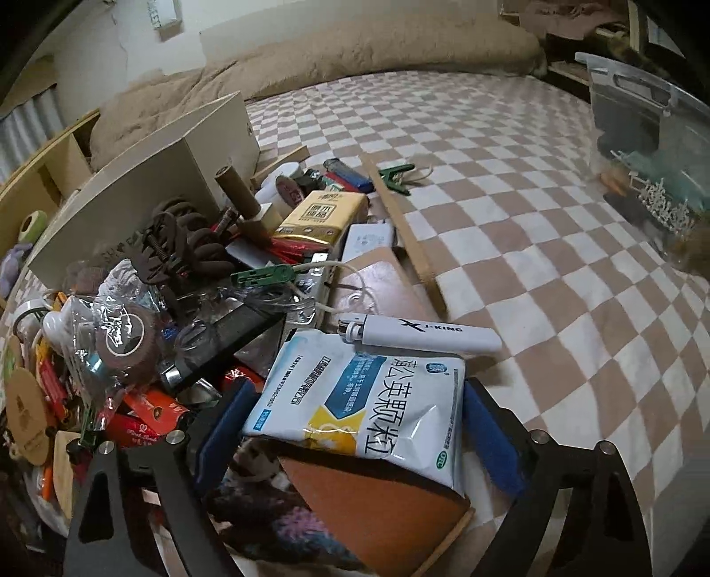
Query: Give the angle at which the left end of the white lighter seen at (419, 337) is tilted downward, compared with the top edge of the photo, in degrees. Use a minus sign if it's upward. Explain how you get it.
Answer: Ends: left (336, 328); right (502, 345)
Result: -6
